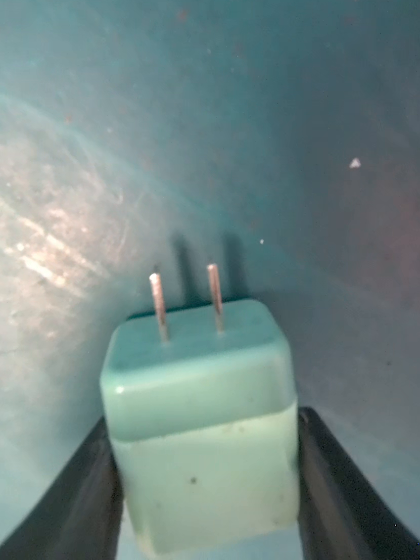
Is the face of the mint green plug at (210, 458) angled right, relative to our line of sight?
Yes.

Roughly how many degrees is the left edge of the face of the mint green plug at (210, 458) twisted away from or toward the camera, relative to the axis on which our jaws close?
Toward by 5°.

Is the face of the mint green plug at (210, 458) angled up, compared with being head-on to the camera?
No.

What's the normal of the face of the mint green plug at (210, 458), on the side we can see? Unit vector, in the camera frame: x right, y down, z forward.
(0.13, 0.23, -0.97)

